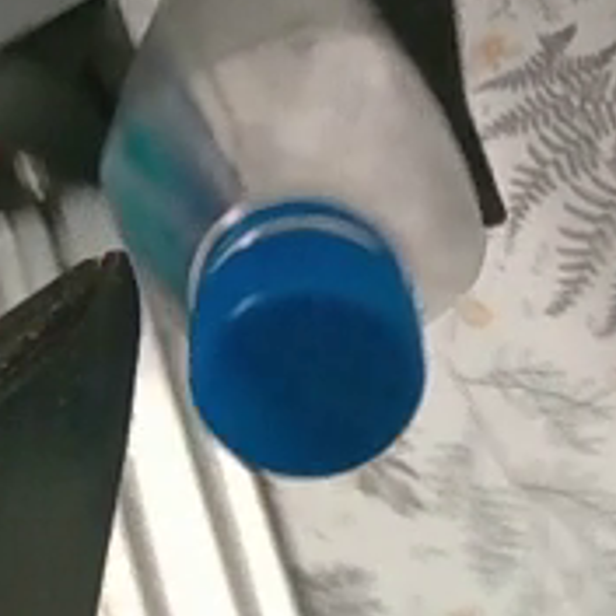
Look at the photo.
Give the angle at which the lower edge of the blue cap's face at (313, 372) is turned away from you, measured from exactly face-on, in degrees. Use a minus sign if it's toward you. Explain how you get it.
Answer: Normal (right, down, forward): x=0.09, y=0.41, z=-0.91
Result: 27
